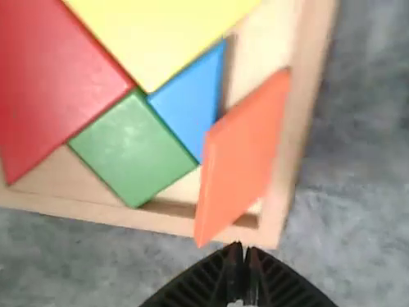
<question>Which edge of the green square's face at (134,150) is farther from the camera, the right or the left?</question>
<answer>Left.</answer>
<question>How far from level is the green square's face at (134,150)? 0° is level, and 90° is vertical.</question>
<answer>4°.</answer>
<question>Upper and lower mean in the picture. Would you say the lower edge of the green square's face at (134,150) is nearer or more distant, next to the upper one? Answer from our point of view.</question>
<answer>More distant.</answer>
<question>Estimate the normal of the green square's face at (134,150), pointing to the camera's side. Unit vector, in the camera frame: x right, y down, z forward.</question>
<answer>(-0.22, 0.39, -0.89)</answer>
